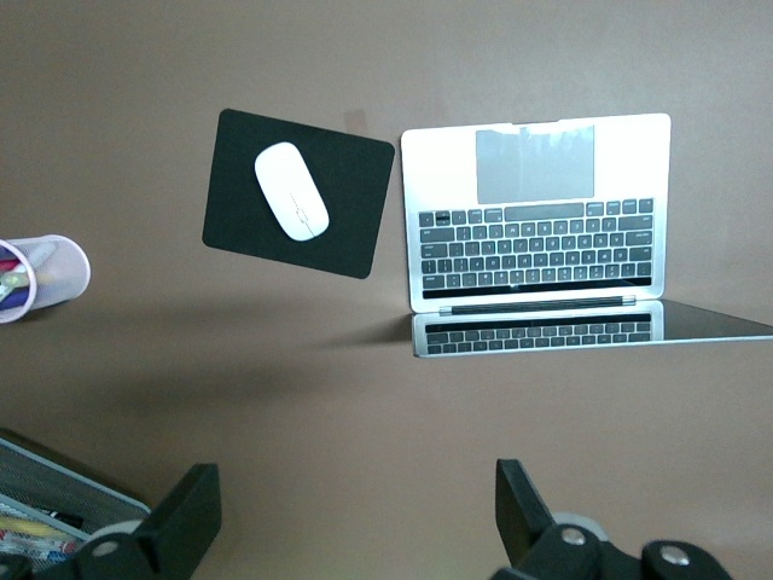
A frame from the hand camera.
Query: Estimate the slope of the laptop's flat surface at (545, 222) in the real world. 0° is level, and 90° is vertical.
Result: 0°.
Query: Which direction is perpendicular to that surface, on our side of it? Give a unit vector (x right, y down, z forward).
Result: [-0.02, 0.16, -0.99]
